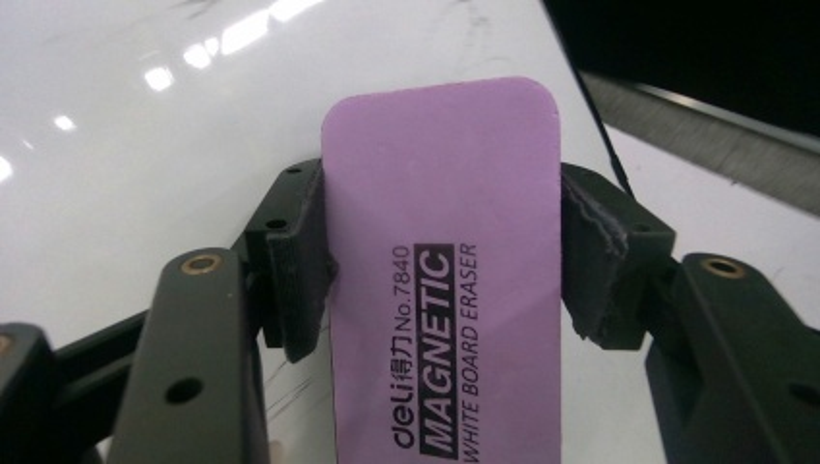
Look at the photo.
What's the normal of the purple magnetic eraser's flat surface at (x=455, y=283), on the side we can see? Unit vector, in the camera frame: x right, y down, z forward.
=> (-0.20, 0.18, -0.96)
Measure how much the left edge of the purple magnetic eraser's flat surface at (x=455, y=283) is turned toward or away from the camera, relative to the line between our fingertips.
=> Away by 11°.
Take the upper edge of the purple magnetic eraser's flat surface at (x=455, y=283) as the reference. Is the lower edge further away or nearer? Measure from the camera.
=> Further away.
